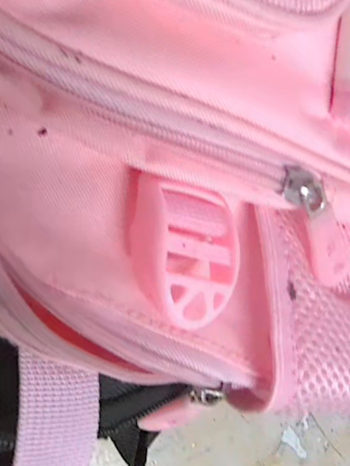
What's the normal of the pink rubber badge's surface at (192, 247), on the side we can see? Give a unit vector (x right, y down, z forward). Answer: x=0.62, y=-0.15, z=-0.77
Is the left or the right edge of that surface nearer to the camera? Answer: left
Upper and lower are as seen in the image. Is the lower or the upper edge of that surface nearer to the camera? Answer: lower
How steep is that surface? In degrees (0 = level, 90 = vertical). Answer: 12°
